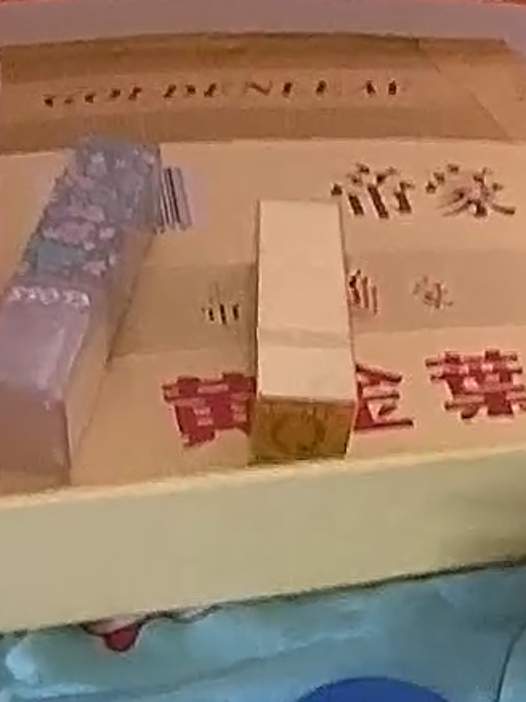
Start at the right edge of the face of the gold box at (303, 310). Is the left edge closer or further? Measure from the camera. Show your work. Normal (right, down, forward): x=0.09, y=-0.72, z=-0.69
Result: closer
